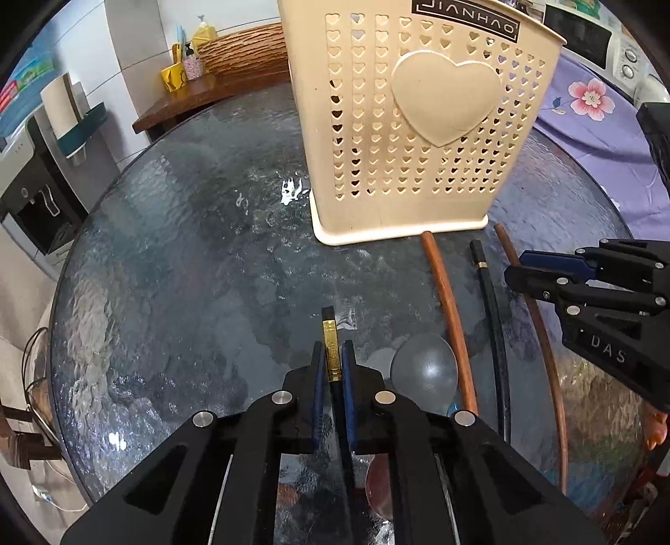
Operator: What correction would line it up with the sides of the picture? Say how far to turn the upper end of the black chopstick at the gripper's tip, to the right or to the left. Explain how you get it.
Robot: Ends: upper 326,306; lower 351,498
Result: turn it right by 7 deg
